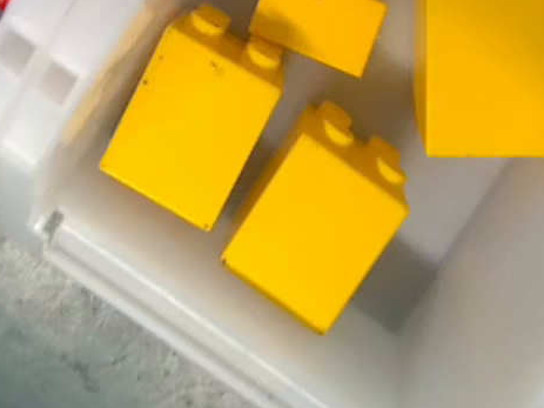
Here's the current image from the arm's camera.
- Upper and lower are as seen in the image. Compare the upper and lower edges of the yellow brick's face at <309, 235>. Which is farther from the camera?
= lower
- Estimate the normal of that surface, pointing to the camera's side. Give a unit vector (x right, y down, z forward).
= [-0.04, 0.33, -0.94]
